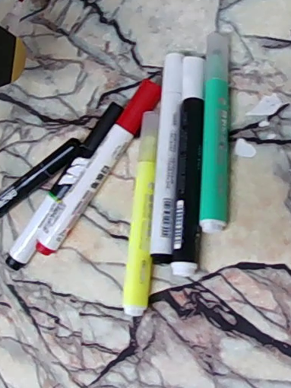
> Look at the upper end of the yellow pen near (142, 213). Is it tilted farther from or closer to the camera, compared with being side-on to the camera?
Farther from the camera
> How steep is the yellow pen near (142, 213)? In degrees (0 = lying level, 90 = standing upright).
1°
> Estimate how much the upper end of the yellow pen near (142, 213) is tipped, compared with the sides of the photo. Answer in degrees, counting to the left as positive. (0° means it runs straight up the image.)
-4
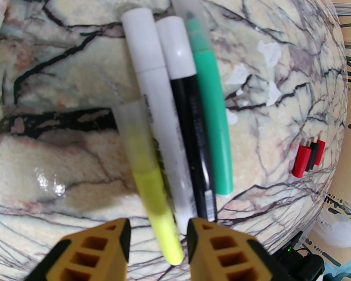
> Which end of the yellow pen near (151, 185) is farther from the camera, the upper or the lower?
The lower end
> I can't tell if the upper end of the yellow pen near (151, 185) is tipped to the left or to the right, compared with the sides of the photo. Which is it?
To the left
